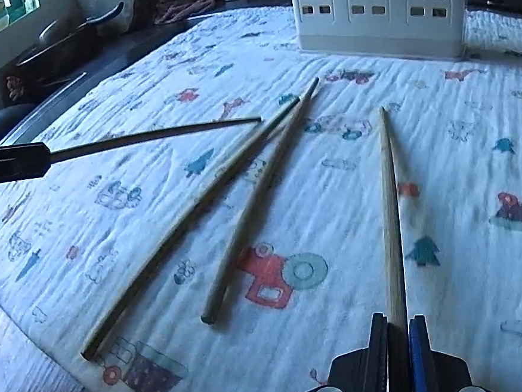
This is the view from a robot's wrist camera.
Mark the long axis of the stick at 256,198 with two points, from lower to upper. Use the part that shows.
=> 205,323 and 318,79
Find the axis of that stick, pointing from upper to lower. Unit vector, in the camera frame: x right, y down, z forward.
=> (-0.31, 0.68, -0.67)
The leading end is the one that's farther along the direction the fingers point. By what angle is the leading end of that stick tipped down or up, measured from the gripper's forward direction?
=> 34 degrees up
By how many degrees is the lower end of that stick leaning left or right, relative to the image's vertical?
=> 25 degrees left
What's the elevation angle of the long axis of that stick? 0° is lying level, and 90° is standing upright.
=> 1 degree
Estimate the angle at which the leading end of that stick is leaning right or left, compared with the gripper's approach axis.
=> 5 degrees right
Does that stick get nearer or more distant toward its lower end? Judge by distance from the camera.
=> nearer
